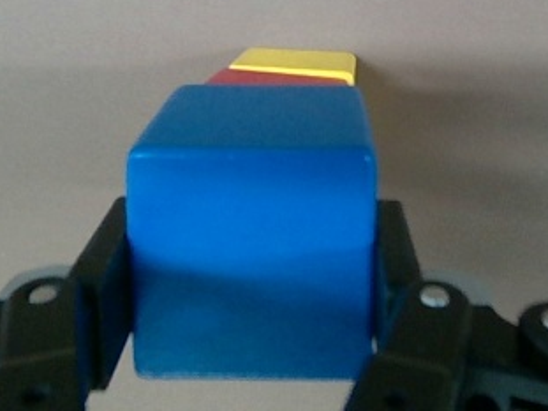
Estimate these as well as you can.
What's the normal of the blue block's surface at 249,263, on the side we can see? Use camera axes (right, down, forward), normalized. x=-0.05, y=0.39, z=-0.92
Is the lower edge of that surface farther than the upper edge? yes
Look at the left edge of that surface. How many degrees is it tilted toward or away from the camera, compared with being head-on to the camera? away by 5°
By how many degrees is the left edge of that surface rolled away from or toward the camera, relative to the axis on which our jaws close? away by 1°
